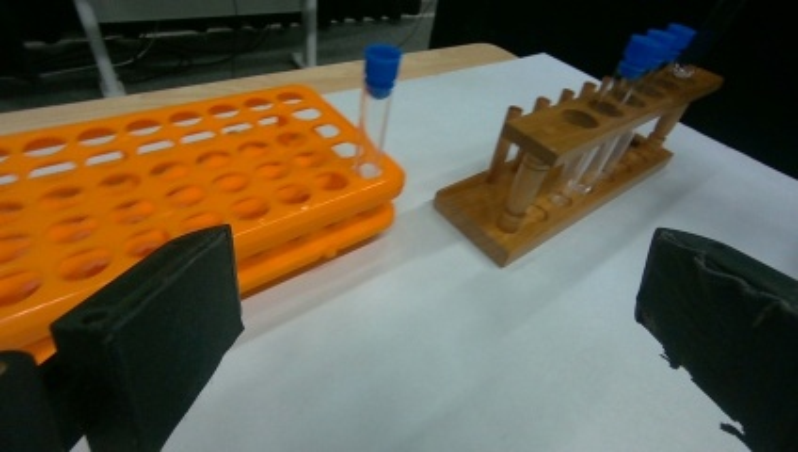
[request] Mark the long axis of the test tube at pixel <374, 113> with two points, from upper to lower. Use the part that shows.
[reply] <384, 43> and <365, 177>
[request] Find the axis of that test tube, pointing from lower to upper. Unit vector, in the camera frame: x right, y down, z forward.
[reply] [0.16, -0.65, -0.75]
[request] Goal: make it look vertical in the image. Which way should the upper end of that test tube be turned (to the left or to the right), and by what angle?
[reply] Turn it 8° left.
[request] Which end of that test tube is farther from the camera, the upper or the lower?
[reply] Lower.
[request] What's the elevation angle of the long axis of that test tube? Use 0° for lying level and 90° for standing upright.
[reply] 84°.
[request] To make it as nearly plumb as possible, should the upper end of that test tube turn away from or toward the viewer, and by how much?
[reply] Turn it 5° away from the viewer.
